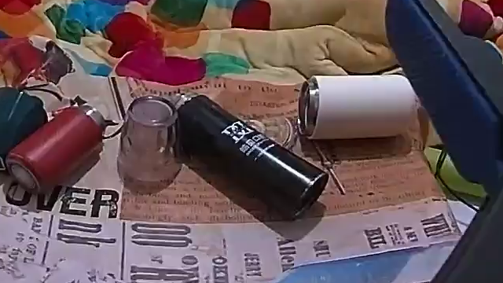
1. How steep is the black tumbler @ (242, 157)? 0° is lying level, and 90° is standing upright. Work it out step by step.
Ends: right (312, 205); left (174, 104)
Axis, left to right (right, down, forward): x=0.72, y=0.55, z=-0.42
Up: x=0.11, y=-0.72, z=-0.69
Result: 1 degree.
